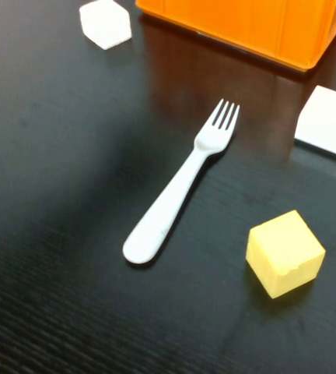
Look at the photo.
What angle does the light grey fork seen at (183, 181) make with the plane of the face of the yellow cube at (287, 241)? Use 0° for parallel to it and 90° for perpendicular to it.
4°.

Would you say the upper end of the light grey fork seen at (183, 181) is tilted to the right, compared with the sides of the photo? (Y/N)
Y

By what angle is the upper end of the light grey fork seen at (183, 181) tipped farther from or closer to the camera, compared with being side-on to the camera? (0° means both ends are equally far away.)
37° farther.

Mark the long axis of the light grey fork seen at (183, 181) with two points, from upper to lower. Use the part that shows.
(236, 103) and (129, 261)

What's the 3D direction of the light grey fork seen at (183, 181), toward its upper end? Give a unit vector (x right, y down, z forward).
[0.48, -0.68, 0.56]

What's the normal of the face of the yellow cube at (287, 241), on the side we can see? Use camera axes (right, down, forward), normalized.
[-0.06, -0.59, -0.80]

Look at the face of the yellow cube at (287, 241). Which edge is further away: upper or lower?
Upper.

